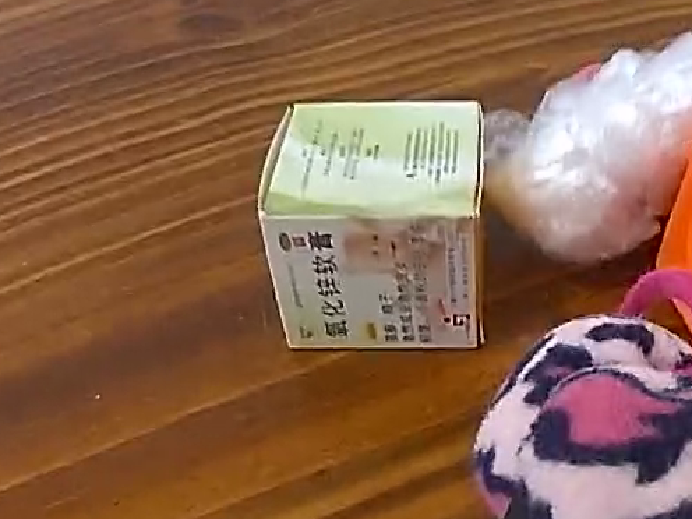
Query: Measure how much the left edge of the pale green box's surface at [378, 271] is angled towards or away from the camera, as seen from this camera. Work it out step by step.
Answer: Normal (right, down, forward): [-0.12, 0.67, -0.74]
Result: away by 7 degrees
